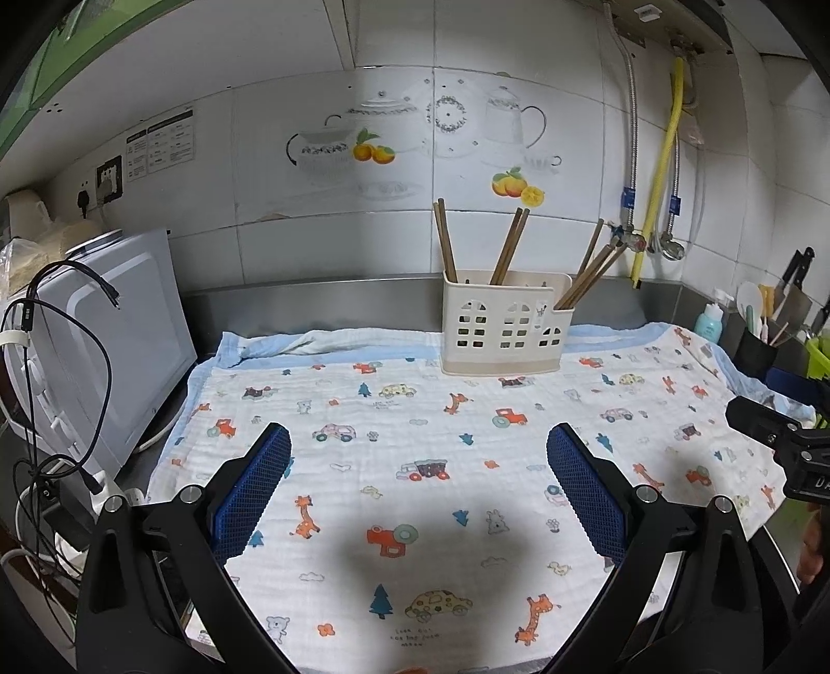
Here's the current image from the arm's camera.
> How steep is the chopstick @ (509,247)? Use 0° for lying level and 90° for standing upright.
76 degrees.
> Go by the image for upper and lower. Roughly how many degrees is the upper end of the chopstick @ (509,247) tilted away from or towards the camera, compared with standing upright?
0 degrees.
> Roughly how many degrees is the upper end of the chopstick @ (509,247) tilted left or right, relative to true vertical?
Right by 14 degrees.
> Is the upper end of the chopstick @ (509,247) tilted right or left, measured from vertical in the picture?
Right.
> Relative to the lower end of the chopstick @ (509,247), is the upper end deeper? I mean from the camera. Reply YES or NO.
NO
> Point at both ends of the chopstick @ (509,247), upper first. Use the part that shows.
(524,207) and (494,286)
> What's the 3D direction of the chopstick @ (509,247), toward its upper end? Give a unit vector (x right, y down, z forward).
x=0.24, y=-0.81, z=-0.54
